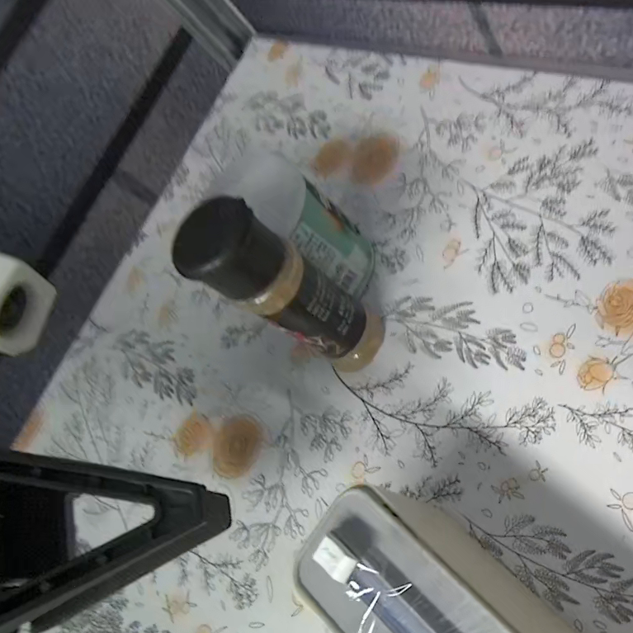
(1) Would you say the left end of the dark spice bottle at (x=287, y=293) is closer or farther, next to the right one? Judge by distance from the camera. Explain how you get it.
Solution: Ends: left (x=183, y=222); right (x=375, y=354)
Axis, right to left (right, down, forward): x=-0.68, y=-0.46, z=-0.57
Result: closer
